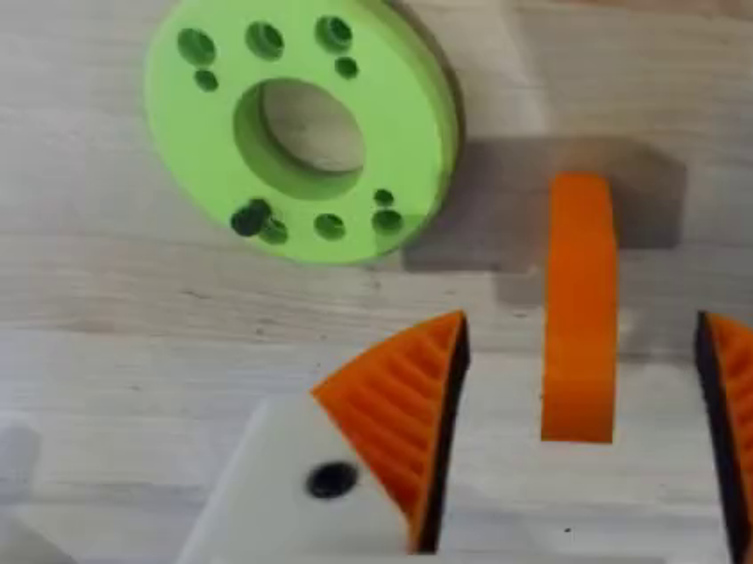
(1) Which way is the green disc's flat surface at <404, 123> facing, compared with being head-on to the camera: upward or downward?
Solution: downward
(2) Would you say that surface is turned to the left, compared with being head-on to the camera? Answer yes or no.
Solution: yes
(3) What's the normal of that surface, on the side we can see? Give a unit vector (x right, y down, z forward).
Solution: x=-0.24, y=0.55, z=-0.80
